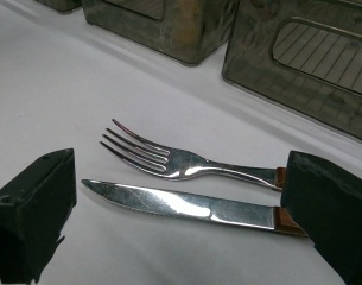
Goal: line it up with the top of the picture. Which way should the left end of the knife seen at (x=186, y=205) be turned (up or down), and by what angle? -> turn it 9 degrees down
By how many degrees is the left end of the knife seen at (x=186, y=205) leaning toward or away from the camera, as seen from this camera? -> 0 degrees
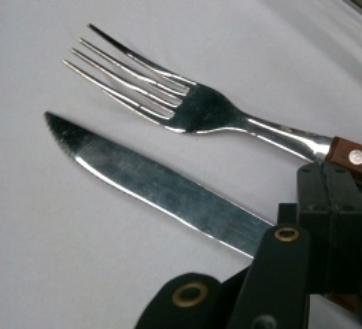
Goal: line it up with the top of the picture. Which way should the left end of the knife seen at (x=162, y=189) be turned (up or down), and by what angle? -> turn it 28 degrees down
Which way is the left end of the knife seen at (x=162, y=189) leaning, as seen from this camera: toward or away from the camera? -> away from the camera
